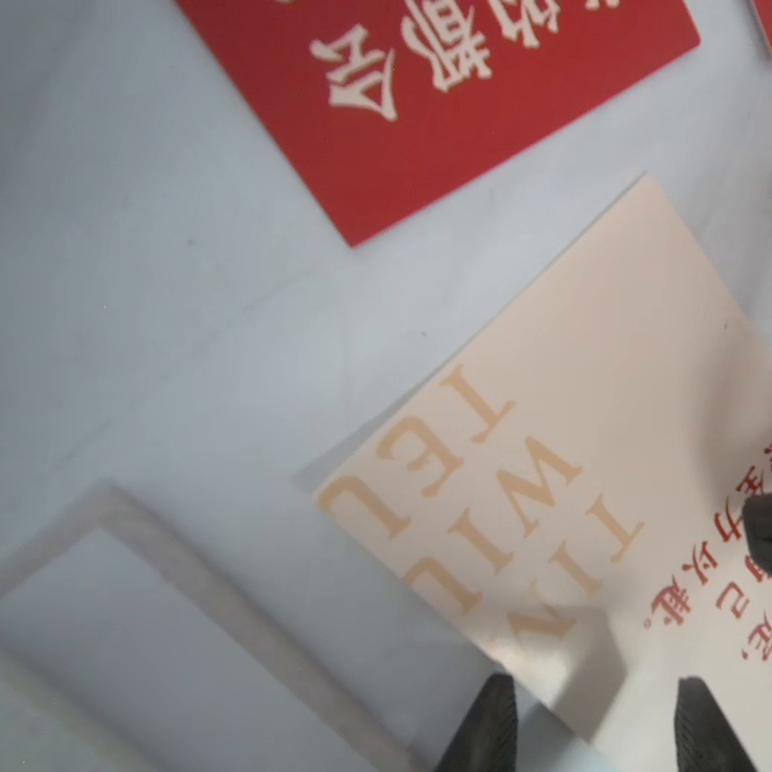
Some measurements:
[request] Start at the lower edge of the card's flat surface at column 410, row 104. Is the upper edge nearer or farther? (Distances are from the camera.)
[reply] farther
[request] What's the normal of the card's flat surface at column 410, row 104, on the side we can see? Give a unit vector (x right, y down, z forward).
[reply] [0.01, -0.08, -1.00]
